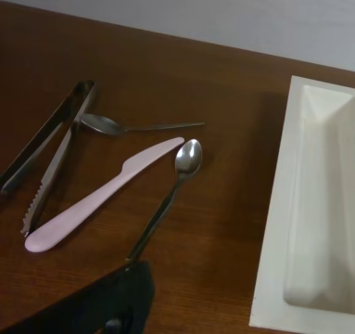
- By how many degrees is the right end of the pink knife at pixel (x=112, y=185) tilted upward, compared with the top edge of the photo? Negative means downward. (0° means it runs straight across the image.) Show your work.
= Ends: right (x=177, y=132); left (x=30, y=251)
Result: 39
